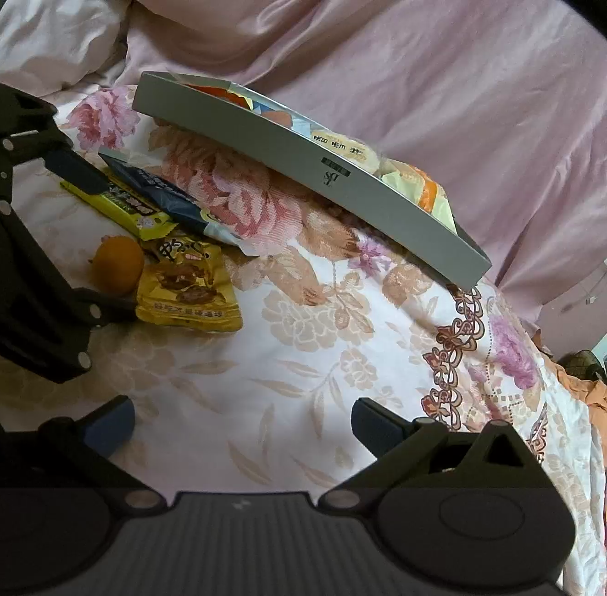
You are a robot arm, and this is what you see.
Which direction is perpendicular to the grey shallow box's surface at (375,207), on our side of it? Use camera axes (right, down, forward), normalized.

[-0.15, 0.59, -0.79]

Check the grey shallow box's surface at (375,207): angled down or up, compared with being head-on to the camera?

Down.

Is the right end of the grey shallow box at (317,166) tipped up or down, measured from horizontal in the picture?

Down.

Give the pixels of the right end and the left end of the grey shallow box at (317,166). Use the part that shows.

(479,282) and (136,85)

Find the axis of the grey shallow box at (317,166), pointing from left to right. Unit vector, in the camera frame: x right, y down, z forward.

[0.85, 0.50, 0.17]

